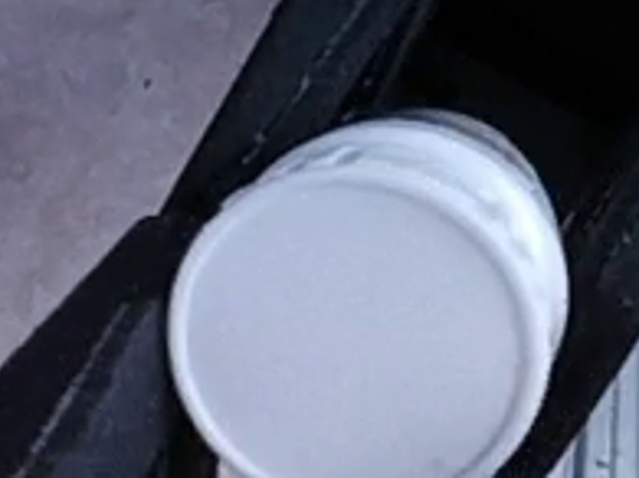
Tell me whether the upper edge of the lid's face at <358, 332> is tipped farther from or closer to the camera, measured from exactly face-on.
closer

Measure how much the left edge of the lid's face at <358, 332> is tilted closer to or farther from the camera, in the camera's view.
farther by 7°

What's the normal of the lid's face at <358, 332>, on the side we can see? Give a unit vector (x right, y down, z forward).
x=-0.16, y=0.14, z=-0.98

